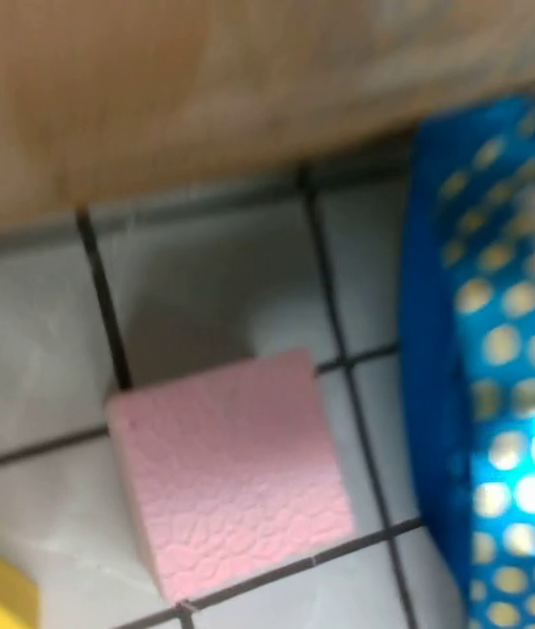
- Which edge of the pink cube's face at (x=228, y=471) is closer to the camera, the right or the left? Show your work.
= Normal (right, down, forward): (0.23, -0.07, -0.97)
Result: Left.
